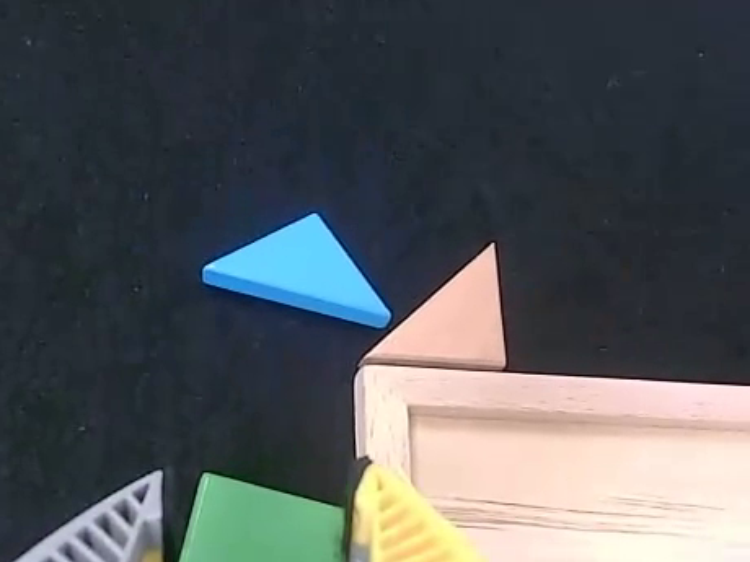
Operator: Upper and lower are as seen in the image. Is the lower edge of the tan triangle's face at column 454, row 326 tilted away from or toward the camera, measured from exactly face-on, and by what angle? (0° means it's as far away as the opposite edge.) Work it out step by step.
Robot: Normal (right, down, forward): [0.23, -0.45, -0.86]
Result: toward by 25°
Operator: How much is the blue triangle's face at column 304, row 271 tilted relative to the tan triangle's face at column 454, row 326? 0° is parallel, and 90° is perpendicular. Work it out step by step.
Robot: Normal (right, down, forward): [0.24, -0.44, -0.87]
Other normal: [0.23, -0.45, -0.86]
Result: 1°
